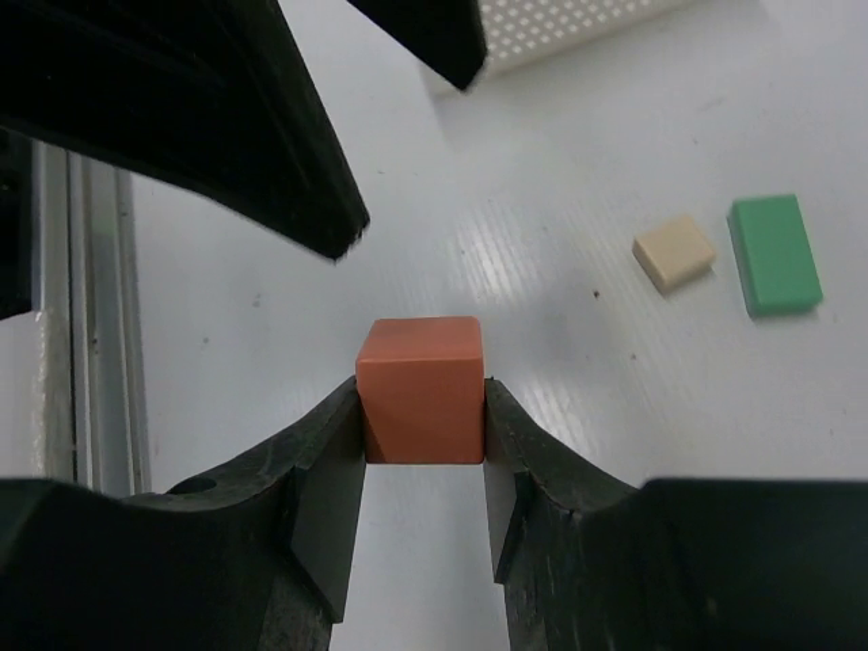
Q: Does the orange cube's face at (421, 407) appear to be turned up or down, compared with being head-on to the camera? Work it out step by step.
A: Normal (right, down, forward): (-0.07, 0.32, -0.94)
Result: Down
